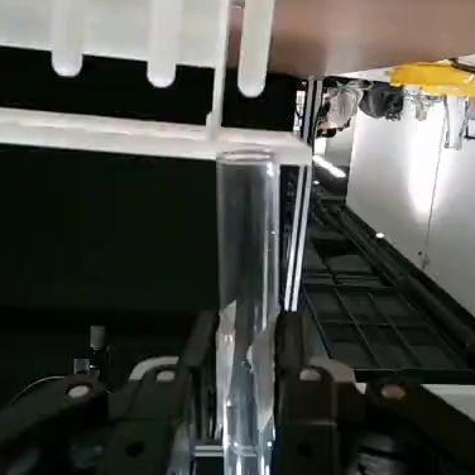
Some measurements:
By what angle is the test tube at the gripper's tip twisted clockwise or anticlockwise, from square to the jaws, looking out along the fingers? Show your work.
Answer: Ends: upper <251, 151>; lower <245, 474>
Axis, lower to upper (right, down, forward): [0.01, -0.98, -0.21]
Fingers: [0.10, -0.24, 0.96]
Result: 2° clockwise
